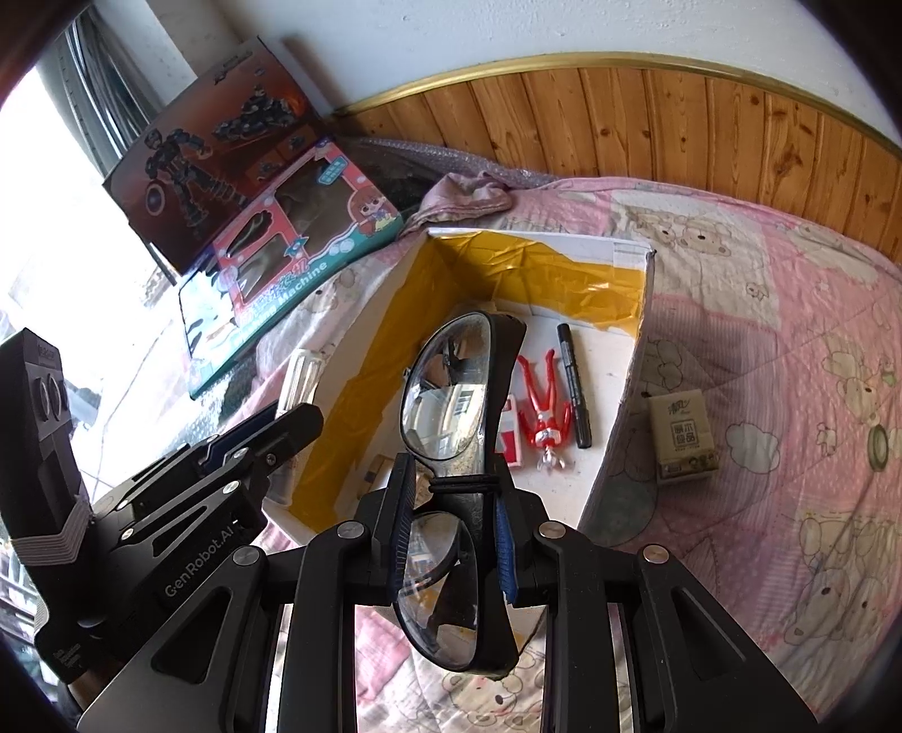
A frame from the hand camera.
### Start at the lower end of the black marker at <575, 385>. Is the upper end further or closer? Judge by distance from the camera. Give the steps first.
Ends: upper <561, 323>; lower <586, 448>
Axis, lower to upper (right, down, forward): x=0.00, y=-0.84, z=0.55
Result: Further

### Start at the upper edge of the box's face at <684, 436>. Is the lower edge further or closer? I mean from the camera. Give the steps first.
Normal (right, down, forward): x=-0.36, y=-0.54, z=-0.76
Result: Closer

